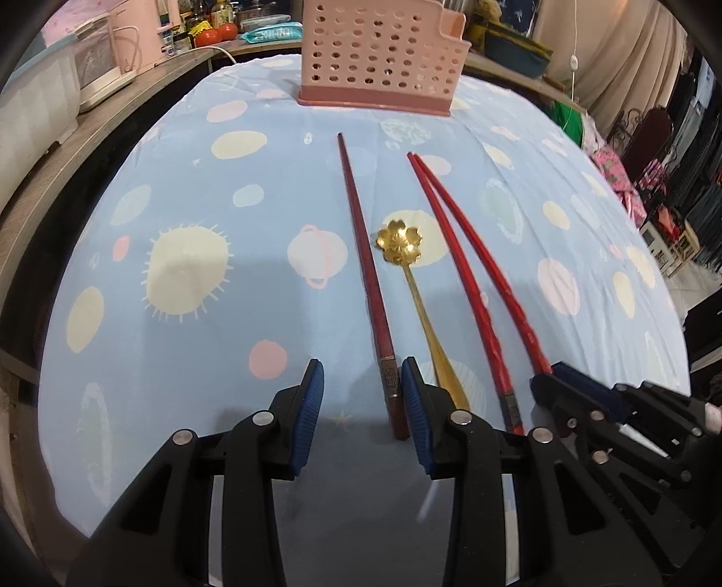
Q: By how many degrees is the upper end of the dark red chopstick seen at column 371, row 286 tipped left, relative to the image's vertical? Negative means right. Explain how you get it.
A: Ends: upper column 339, row 133; lower column 401, row 440
Result: 11
